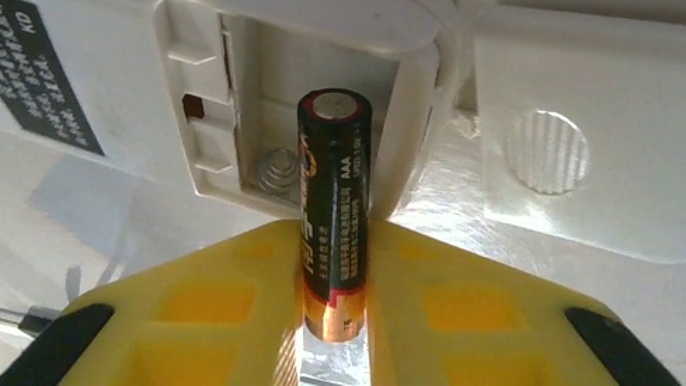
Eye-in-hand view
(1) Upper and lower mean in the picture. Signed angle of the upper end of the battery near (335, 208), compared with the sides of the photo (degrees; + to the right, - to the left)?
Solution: -1
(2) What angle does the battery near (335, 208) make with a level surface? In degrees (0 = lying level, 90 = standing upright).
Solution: 25°.
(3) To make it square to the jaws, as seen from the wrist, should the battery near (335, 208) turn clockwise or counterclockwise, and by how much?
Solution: Turn it 1° clockwise.
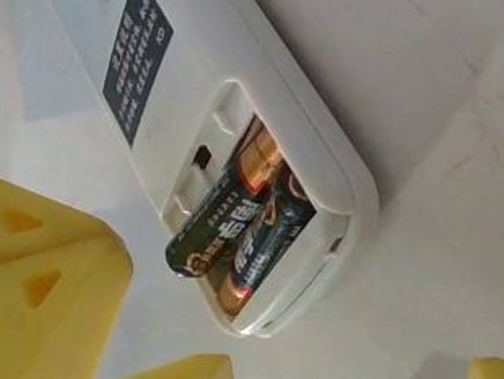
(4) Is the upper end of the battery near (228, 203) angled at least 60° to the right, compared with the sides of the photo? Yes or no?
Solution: No.
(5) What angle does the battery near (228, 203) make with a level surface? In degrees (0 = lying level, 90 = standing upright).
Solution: 7°.
